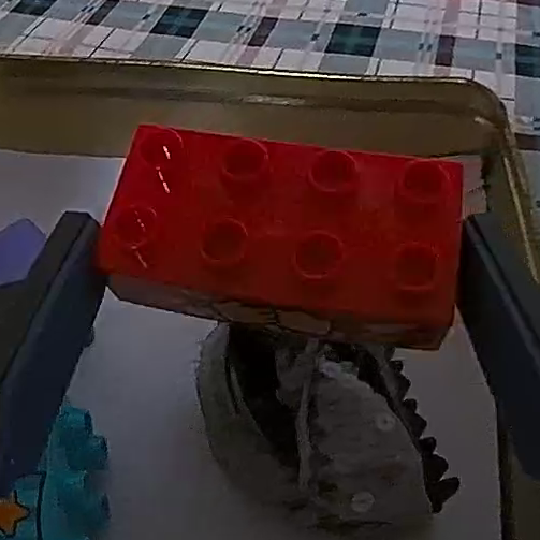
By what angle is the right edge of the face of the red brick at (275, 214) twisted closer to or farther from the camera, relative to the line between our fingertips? closer to the camera by 4°
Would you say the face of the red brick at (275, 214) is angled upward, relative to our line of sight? yep
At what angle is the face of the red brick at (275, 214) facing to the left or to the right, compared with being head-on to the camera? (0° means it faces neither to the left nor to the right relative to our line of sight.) to the left by 4°
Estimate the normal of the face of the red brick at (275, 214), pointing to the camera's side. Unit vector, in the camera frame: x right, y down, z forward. [-0.08, -0.32, -0.94]
